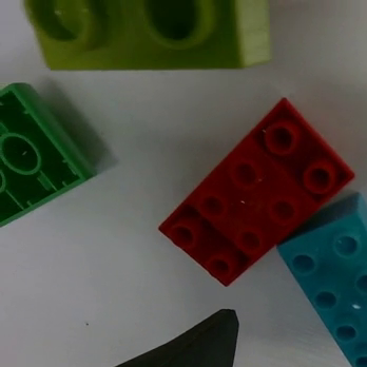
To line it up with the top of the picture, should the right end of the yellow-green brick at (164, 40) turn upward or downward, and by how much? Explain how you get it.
Ends: right (270, 40); left (36, 40)
Result: 0°
